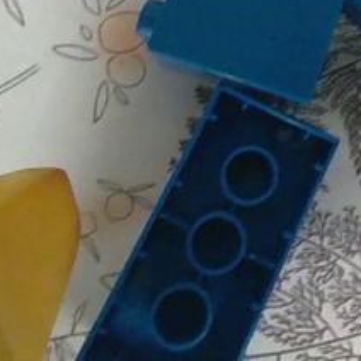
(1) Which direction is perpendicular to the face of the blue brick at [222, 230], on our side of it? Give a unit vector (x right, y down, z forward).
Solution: (-0.05, 0.03, -1.00)
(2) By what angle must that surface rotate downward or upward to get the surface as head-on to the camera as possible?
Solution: turn it 5° up
